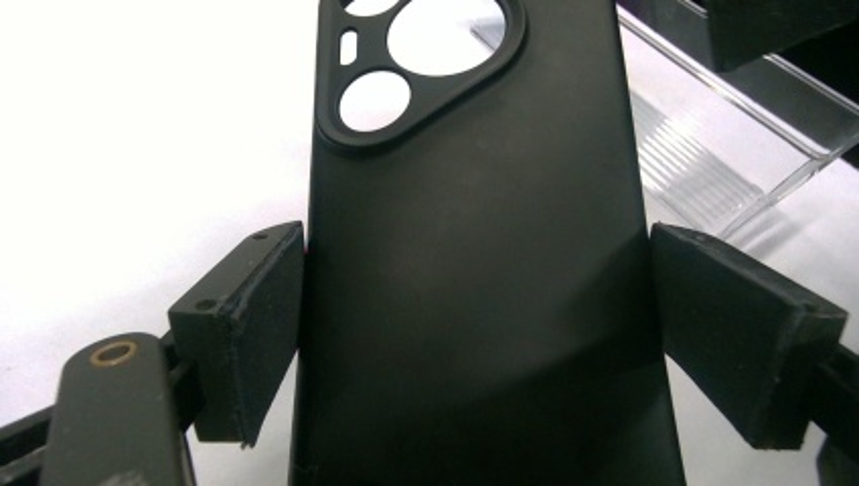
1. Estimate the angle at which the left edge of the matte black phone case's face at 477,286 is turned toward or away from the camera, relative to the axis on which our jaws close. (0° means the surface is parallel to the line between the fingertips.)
7 degrees away from the camera
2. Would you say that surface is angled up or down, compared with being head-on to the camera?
up
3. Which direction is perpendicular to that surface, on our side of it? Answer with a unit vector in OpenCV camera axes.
(-0.12, -0.25, -0.96)
